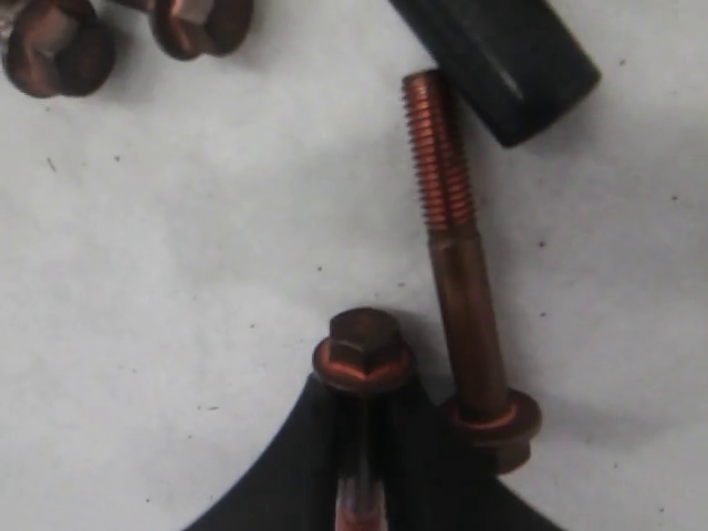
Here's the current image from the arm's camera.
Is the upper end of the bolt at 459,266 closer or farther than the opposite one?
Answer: Closer
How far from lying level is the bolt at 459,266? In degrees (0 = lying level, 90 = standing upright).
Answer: 5 degrees
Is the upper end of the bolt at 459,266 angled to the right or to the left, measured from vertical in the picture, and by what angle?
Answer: 10 degrees to the left
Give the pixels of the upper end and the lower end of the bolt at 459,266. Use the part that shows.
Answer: 425,71 and 497,473
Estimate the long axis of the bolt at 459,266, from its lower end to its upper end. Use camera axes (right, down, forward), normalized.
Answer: [-0.21, -0.95, -0.24]
